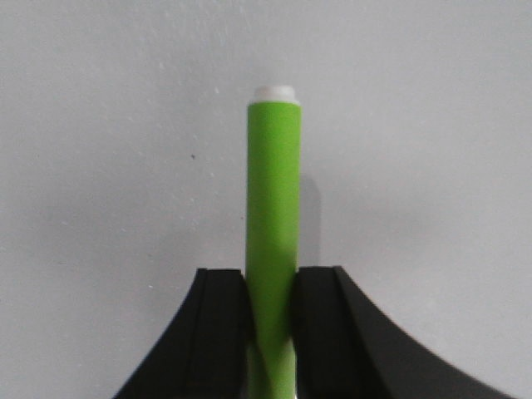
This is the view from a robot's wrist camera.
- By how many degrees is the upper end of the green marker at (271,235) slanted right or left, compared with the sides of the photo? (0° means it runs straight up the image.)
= 0 deg
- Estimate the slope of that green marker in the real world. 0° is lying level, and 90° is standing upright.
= 3 deg
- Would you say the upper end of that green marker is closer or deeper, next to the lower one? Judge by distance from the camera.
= Closer
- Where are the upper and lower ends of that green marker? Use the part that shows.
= (271,86) and (271,398)
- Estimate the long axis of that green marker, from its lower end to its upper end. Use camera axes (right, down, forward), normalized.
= (0.00, -0.99, -0.11)
